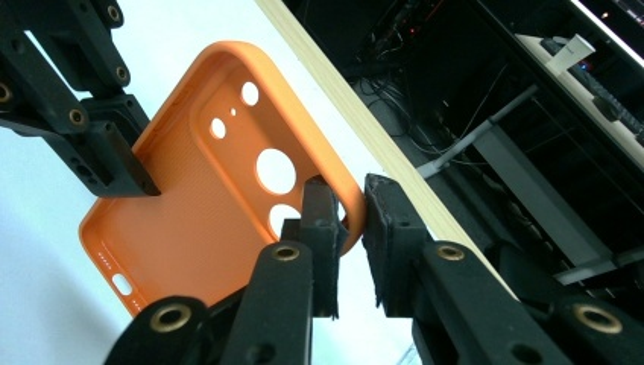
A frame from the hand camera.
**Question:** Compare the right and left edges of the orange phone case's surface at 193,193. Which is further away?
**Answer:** The left edge

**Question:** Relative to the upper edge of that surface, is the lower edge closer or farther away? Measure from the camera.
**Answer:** Farther away

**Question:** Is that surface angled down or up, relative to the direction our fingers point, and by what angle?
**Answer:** 2 deg down

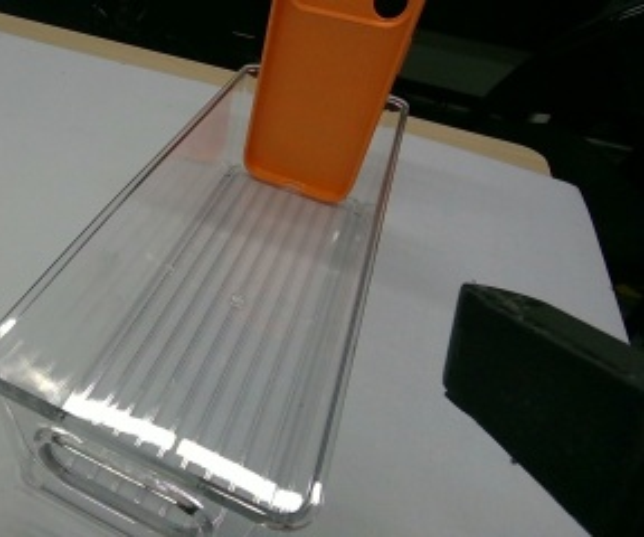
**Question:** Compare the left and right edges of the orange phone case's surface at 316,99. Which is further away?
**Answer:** The left edge

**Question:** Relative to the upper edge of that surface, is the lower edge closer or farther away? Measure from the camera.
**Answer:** Farther away

